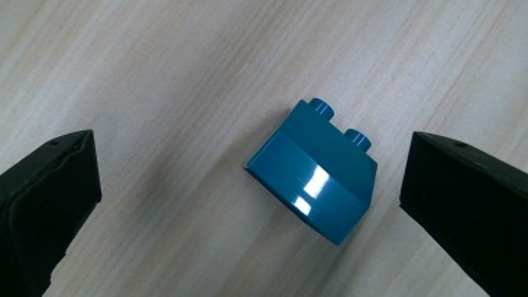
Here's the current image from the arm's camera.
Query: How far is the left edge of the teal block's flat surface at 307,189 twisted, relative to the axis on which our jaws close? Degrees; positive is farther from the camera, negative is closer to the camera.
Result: 1
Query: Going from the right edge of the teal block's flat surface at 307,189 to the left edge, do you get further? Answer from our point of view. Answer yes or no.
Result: No.
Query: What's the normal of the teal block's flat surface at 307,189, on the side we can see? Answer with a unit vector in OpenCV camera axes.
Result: x=0.11, y=-0.06, z=-0.99
